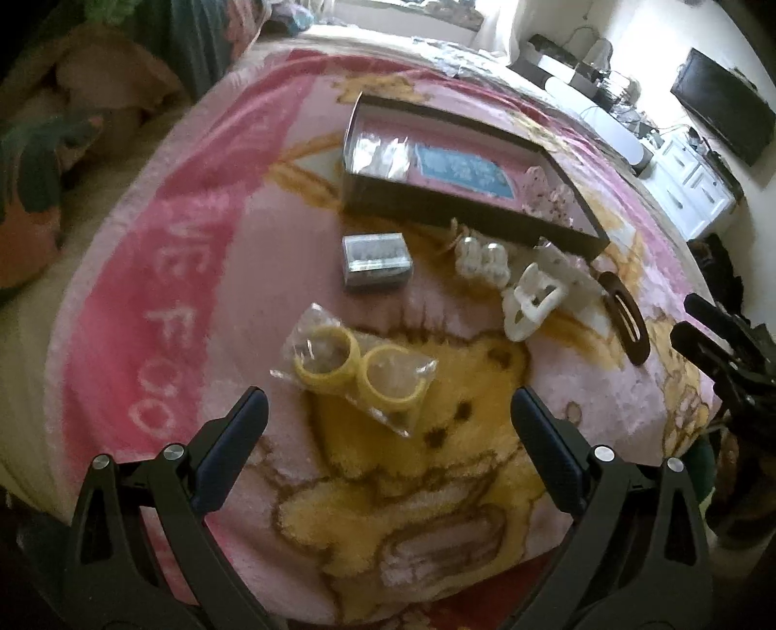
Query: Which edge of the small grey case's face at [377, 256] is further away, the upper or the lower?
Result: The upper edge.
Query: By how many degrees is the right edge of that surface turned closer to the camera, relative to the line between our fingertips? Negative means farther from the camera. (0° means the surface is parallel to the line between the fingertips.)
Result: -6
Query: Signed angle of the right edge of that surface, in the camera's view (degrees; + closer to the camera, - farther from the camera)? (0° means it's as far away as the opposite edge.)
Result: -7
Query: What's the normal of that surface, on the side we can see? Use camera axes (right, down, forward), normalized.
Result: [0.13, -0.43, -0.89]
